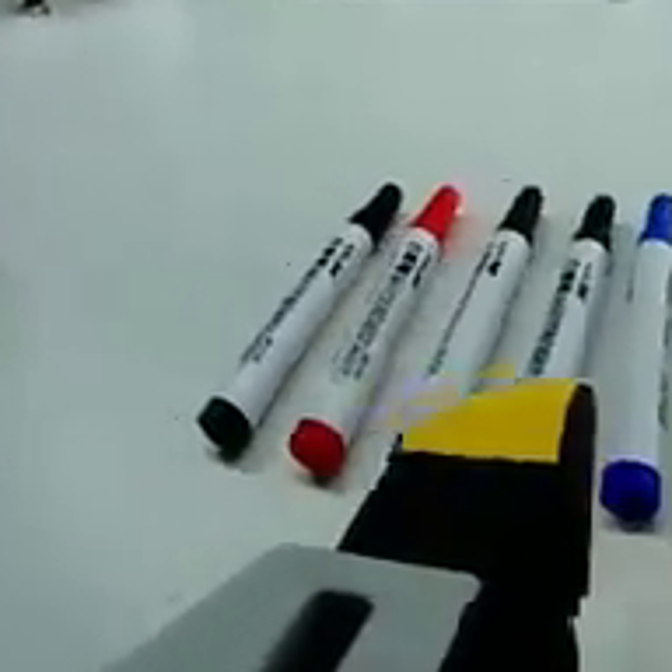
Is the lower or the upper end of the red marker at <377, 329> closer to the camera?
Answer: the lower end
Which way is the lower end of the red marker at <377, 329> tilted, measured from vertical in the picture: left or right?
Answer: left
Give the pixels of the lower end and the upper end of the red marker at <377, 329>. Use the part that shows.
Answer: <307, 472> and <452, 186>
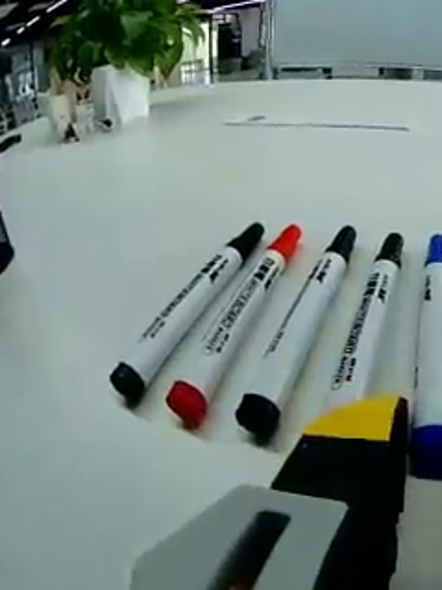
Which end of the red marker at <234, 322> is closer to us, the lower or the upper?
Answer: the lower end
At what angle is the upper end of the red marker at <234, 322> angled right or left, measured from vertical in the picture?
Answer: right by 31°
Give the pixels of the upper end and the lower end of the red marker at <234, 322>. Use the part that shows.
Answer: <297, 225> and <179, 421>
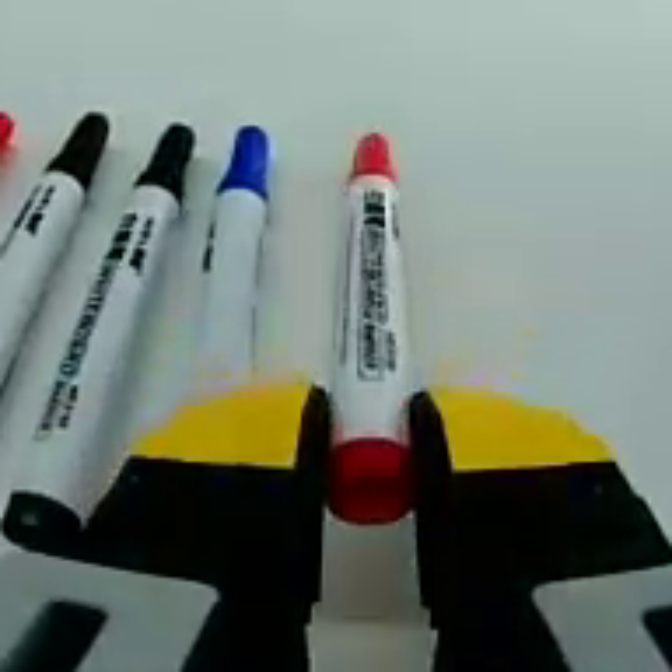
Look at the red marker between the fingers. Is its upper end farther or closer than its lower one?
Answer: farther
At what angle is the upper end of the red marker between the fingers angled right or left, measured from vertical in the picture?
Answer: 0°
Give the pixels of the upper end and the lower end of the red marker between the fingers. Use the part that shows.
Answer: <372, 134> and <373, 526>
